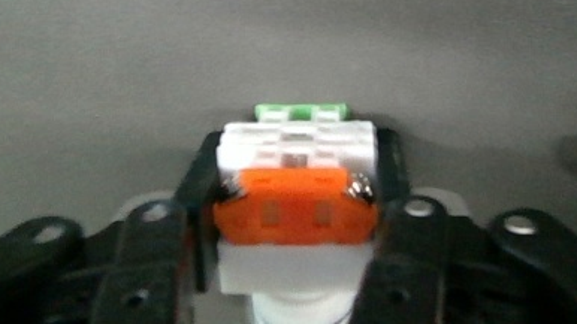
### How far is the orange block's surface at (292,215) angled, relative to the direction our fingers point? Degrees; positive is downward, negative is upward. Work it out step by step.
Normal (right, down, forward): x=-0.07, y=0.54, z=-0.84
Fingers: x=0.08, y=-0.39, z=0.92
Result: 9

